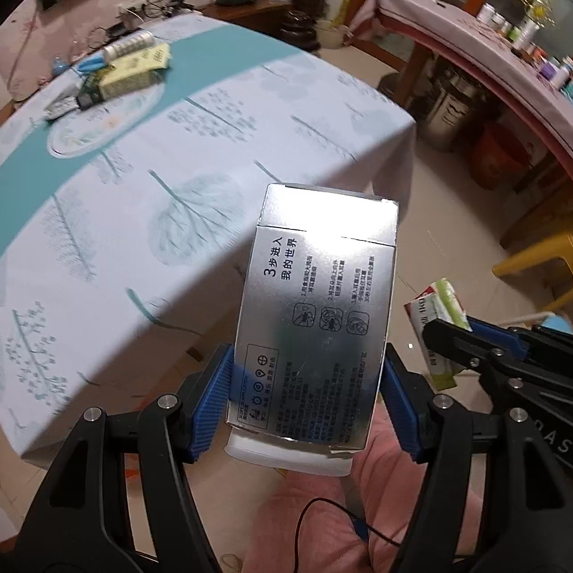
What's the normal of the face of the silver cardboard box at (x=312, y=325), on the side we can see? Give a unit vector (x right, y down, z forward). (-0.13, -0.16, -0.98)
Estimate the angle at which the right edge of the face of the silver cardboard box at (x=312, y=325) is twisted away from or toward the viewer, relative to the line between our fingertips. 4 deg toward the viewer
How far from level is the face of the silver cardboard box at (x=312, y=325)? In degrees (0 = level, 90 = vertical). 14 deg
